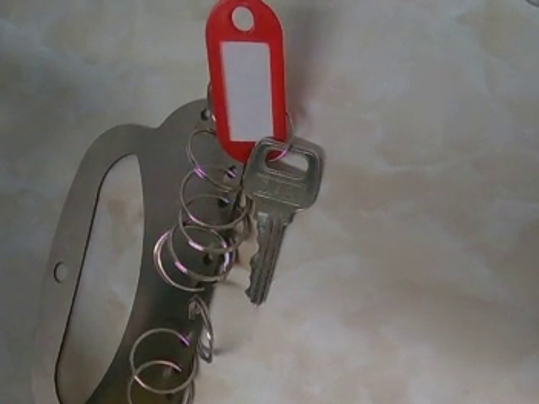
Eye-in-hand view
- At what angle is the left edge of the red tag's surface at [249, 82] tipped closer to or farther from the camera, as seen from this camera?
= Farther from the camera by 8°.
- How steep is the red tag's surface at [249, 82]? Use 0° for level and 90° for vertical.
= 48°.
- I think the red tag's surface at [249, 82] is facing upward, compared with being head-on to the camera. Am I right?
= No.
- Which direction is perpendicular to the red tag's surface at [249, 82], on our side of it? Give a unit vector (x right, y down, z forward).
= x=-0.11, y=0.47, z=-0.87
